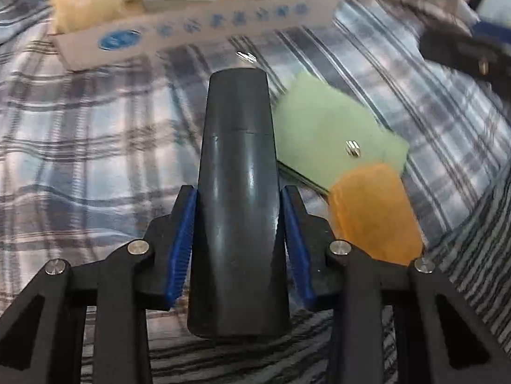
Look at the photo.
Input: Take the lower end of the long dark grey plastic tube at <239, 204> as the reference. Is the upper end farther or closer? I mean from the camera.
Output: farther
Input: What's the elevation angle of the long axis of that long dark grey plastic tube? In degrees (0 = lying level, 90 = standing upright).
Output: 7°
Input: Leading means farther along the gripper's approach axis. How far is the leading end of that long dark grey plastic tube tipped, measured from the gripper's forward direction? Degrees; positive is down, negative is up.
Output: -32
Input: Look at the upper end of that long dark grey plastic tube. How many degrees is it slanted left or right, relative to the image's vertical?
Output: right by 2°
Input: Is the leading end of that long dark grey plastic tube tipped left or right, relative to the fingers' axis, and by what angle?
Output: right by 2°
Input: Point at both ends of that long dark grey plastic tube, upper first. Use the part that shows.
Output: <242, 68> and <235, 339>
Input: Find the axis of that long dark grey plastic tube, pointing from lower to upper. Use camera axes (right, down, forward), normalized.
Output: (-0.01, -0.88, 0.47)
